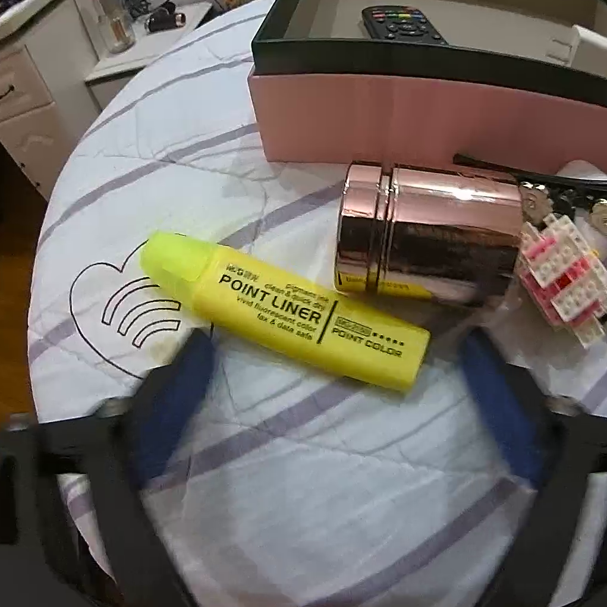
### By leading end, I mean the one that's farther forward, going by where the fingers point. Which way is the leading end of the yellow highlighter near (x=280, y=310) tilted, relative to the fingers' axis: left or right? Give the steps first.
Ends: left (x=144, y=246); right (x=420, y=365)
Axis, right to left (right, down, forward): (-0.91, -0.37, 0.21)
Fingers: (0.07, -0.44, 0.89)
Result: Left

